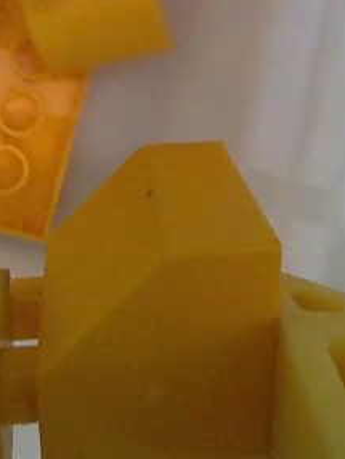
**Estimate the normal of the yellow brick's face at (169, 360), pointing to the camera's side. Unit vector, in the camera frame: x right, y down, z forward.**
[0.06, 0.48, -0.88]

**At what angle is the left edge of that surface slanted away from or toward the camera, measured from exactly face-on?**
3° toward the camera

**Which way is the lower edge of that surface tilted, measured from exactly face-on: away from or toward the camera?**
away from the camera

